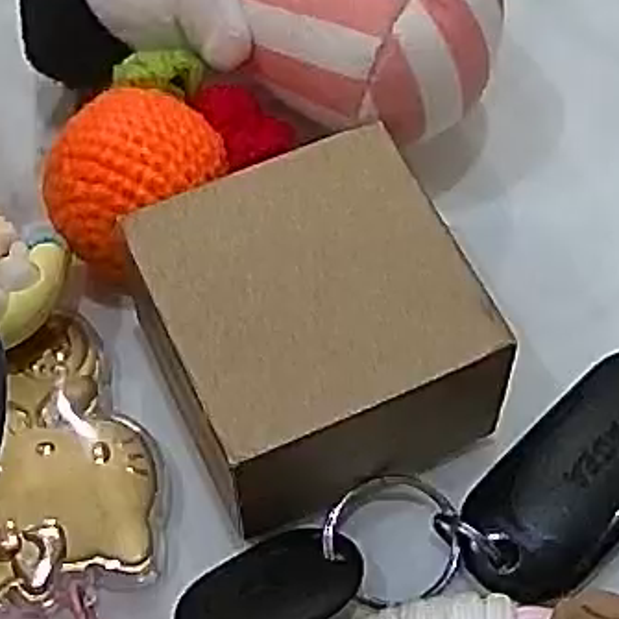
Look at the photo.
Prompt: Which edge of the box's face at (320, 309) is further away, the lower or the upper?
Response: The upper edge.

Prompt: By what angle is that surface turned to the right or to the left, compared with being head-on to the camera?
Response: 0 degrees.

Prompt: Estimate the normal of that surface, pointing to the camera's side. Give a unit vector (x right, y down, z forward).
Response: [0.00, -0.47, -0.88]

